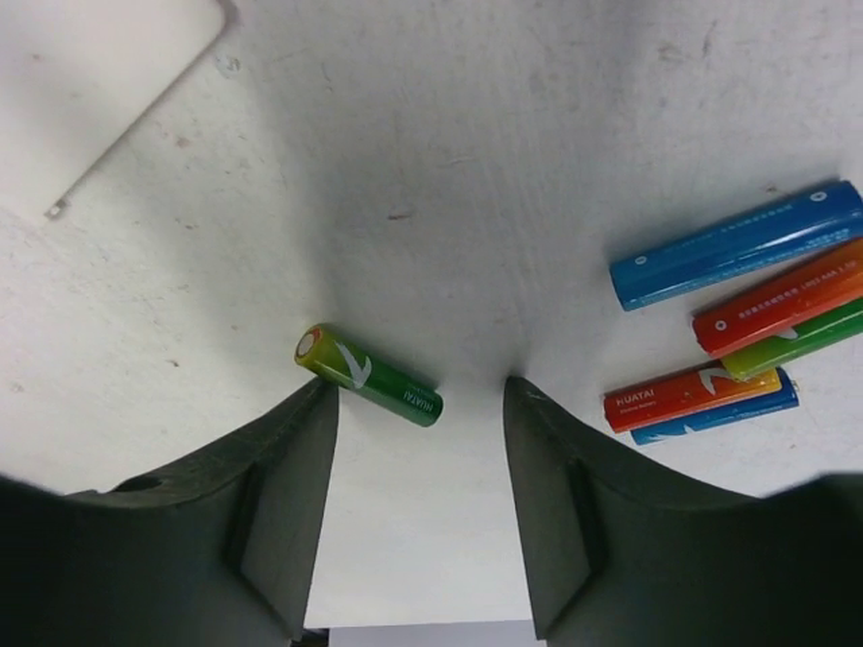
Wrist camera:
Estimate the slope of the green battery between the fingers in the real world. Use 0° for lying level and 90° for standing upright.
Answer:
2°.
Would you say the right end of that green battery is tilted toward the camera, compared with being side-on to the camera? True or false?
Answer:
False.
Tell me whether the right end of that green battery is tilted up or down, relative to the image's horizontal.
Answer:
Down.
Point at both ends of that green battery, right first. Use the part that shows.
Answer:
column 439, row 415 and column 300, row 339
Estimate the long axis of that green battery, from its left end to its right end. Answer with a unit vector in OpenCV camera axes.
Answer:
x=0.71, y=0.47, z=0.52
